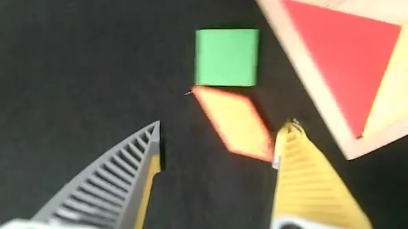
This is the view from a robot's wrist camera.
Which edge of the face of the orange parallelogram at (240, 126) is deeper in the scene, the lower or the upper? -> the lower edge
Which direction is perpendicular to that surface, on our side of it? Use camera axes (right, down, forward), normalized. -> [-0.10, 0.16, -0.98]
